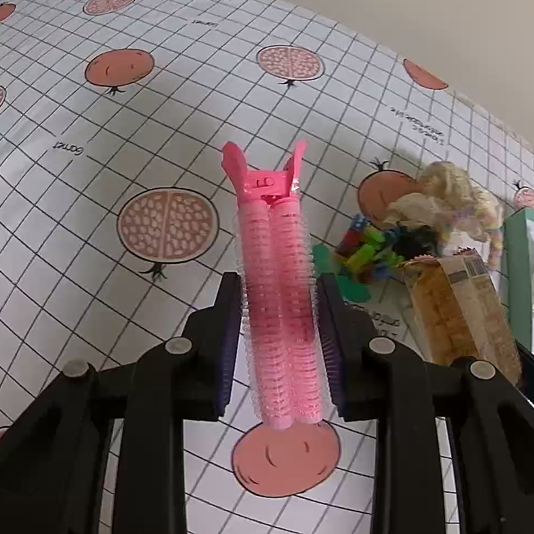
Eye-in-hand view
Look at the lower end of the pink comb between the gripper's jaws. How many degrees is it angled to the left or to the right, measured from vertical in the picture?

5° right

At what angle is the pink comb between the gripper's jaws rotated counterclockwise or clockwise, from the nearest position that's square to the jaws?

5° CCW

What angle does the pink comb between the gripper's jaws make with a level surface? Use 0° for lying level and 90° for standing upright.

13°

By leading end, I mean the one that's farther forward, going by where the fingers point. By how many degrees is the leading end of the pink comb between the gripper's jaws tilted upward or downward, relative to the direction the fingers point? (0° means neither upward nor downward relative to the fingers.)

61° up

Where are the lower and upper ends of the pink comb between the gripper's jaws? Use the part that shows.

(289,427) and (265,138)

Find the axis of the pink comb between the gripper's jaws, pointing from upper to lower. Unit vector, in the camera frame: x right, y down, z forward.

x=0.08, y=1.00, z=-0.04

